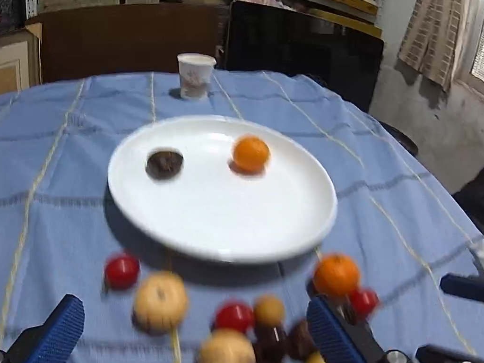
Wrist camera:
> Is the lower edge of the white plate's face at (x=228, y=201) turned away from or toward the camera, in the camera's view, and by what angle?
toward by 48 degrees
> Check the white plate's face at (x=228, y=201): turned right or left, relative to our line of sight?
right
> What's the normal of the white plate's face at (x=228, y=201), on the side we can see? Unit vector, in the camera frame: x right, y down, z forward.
[0.20, -0.78, -0.60]
